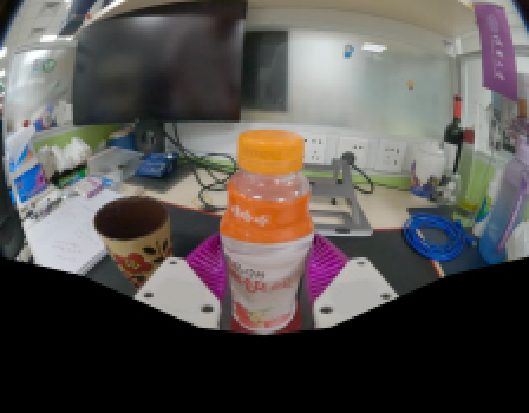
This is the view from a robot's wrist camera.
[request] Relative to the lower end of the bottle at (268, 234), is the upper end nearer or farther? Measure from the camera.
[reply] nearer
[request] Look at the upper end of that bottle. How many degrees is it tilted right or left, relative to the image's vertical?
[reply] right by 1°
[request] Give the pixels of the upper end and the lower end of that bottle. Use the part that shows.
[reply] (270, 130) and (265, 332)
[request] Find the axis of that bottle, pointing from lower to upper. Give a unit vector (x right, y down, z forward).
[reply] (0.01, -0.91, -0.41)
